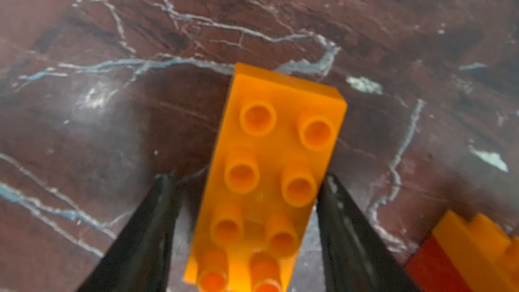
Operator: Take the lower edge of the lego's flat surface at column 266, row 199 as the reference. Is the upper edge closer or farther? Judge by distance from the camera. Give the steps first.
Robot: Normal (right, down, forward): (0.03, 0.51, -0.86)
Result: closer
